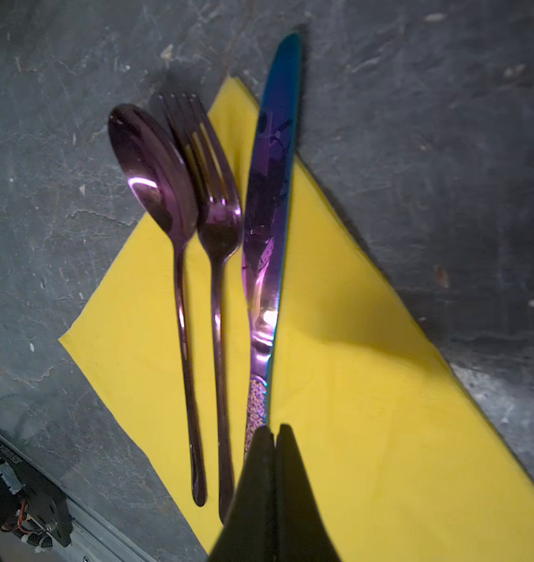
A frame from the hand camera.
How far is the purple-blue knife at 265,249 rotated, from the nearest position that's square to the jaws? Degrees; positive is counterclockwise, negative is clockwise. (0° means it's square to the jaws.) -4
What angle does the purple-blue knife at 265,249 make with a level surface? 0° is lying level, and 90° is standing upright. 0 degrees.
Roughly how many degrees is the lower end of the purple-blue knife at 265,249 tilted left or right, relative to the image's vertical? 3 degrees left.
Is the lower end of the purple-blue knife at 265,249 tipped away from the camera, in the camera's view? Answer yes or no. Yes.
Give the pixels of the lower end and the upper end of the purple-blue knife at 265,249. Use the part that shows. 254,452 and 277,31
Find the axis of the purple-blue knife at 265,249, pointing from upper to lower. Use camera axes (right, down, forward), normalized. x=-0.06, y=0.93, z=0.37
